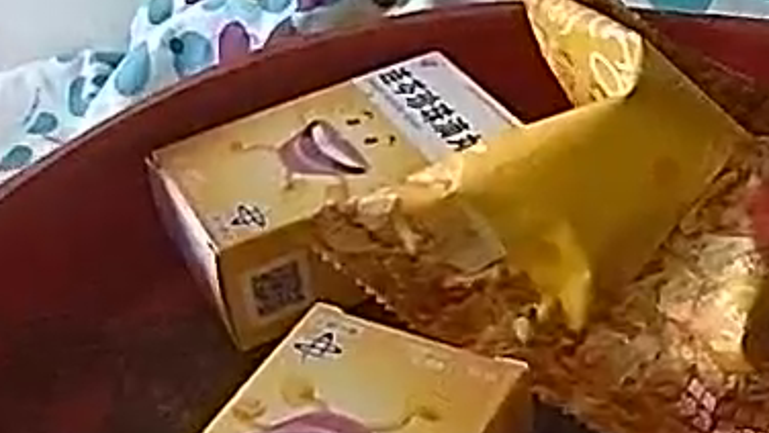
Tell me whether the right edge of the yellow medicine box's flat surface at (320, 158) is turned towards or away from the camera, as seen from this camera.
towards
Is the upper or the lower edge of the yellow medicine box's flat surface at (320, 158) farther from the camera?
the upper edge
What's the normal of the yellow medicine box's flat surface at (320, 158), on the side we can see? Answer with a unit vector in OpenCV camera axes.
x=-0.11, y=-0.79, z=-0.61
